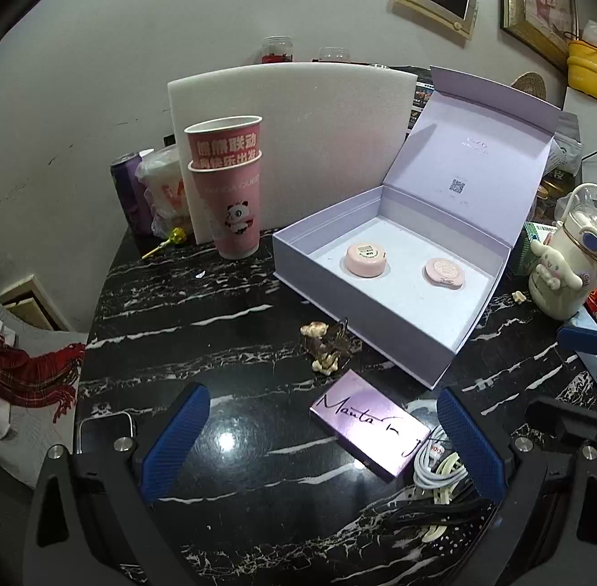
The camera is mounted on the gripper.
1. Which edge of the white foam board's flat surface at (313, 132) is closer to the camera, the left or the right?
the left edge
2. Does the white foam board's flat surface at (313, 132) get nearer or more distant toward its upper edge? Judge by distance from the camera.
nearer
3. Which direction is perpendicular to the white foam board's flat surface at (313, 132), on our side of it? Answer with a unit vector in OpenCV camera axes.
x=0.26, y=0.64, z=-0.72
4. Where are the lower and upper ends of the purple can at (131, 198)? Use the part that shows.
(146, 239) and (120, 157)
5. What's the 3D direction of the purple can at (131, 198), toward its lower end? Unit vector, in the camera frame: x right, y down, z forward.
x=0.06, y=0.73, z=0.68
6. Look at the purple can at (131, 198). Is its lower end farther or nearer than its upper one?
farther
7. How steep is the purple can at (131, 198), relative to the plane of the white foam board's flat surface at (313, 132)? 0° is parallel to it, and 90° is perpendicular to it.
0°
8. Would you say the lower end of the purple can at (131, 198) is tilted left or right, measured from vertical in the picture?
right
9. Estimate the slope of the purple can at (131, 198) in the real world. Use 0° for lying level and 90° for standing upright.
87°
